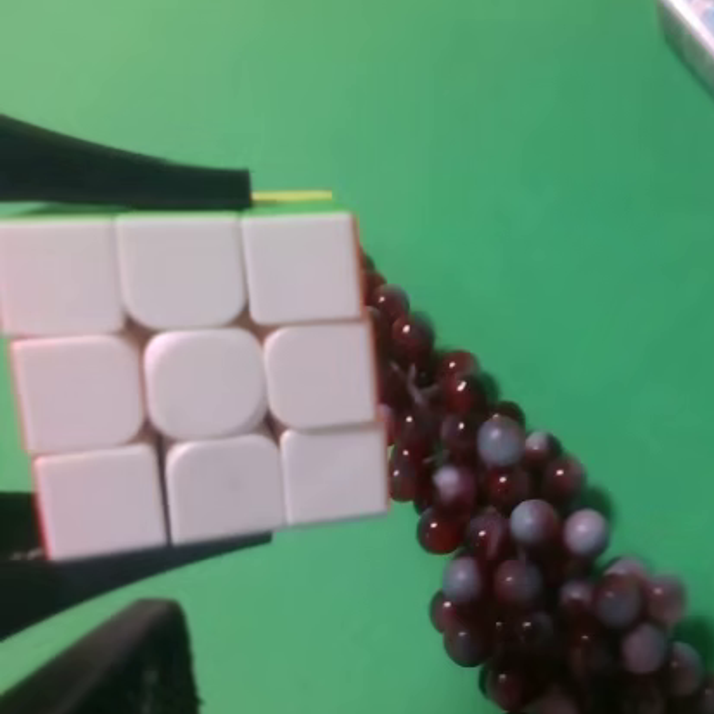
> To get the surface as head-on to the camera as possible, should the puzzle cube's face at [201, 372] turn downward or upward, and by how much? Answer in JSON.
{"turn": "up", "degrees": 17}
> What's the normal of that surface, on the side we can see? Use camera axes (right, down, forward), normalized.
[0.05, 0.28, -0.96]
